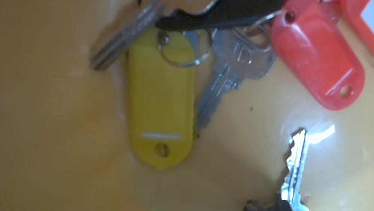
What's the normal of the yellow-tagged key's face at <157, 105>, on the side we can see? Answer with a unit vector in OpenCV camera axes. x=-0.13, y=0.28, z=-0.95
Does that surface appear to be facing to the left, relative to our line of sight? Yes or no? Yes
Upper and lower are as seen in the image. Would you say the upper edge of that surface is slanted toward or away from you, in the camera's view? Toward
